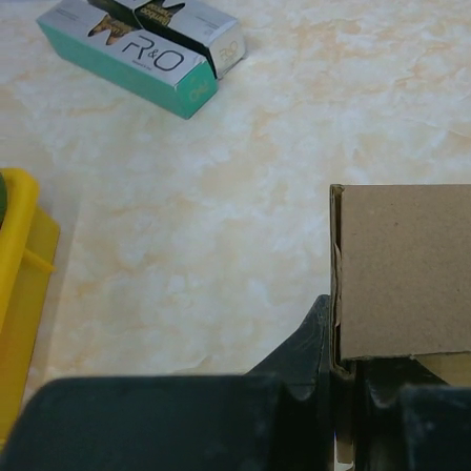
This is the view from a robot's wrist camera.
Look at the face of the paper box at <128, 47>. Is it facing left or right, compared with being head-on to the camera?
left
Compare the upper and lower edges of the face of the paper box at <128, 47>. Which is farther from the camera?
the upper edge
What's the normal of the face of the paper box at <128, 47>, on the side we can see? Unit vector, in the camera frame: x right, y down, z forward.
(-0.24, -0.48, -0.85)
